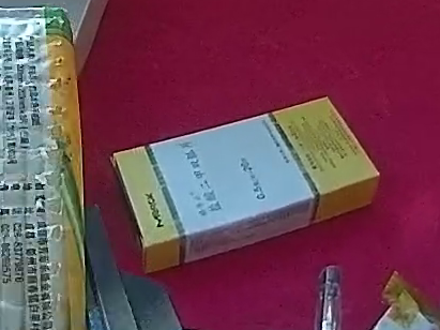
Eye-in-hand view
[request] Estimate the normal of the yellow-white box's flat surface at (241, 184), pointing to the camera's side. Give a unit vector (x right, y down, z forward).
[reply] (0.06, -0.65, -0.76)
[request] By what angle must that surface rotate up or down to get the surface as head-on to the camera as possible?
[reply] turn it 39° down
